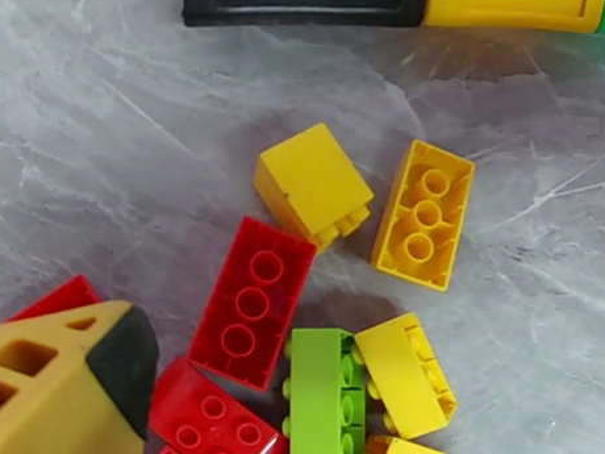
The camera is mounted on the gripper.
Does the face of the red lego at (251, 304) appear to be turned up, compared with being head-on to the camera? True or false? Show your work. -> Normal (right, down, forward): [0.08, -0.34, -0.94]
Result: true
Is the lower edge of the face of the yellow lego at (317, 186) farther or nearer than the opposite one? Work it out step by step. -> Normal (right, down, forward): [0.18, -0.27, -0.95]
Result: nearer
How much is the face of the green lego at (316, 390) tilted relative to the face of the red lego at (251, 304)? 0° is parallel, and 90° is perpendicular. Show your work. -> Normal (right, down, forward): [-0.30, -0.30, -0.90]
Other normal: [0.08, -0.34, -0.94]
Result: 22 degrees
